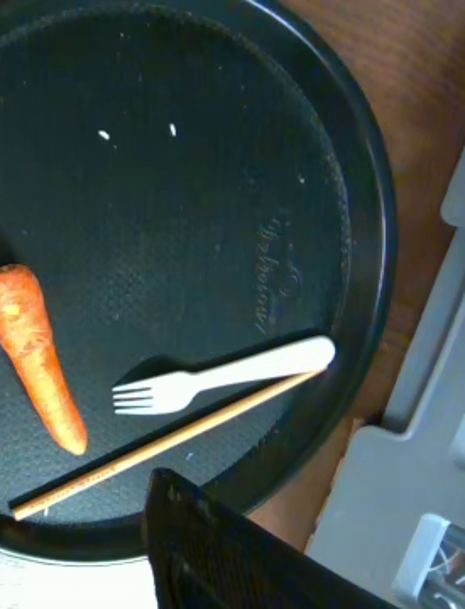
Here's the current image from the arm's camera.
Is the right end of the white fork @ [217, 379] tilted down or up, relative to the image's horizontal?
Up
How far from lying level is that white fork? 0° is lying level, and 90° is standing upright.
1 degree
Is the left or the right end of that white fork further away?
Right
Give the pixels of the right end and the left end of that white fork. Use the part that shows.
[335, 347] and [114, 406]
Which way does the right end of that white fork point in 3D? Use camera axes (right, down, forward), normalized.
(0.78, -0.21, 0.59)
